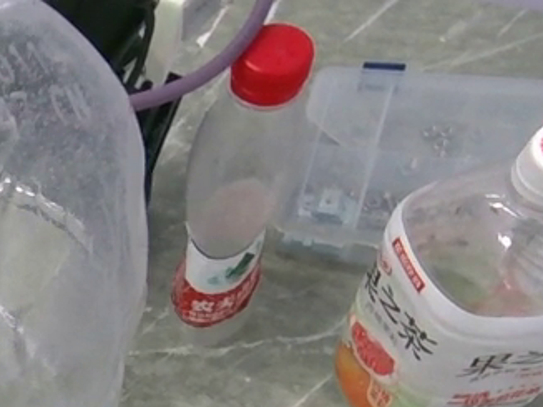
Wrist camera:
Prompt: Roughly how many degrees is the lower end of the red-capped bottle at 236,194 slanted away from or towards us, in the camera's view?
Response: 48 degrees away from us

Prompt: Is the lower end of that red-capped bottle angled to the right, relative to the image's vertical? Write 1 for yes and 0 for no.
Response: 0

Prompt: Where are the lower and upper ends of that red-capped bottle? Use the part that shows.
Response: 198,343 and 279,24

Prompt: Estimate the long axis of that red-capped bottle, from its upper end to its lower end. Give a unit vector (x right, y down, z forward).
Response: [-0.17, 0.68, 0.71]

